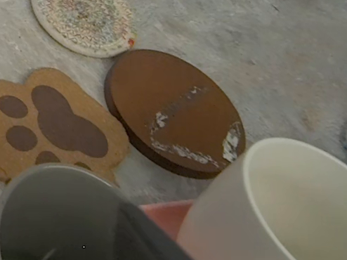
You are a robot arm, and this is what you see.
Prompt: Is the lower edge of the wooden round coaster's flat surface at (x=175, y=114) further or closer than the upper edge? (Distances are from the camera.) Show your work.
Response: Normal (right, down, forward): (0.46, -0.52, -0.71)
Result: Closer

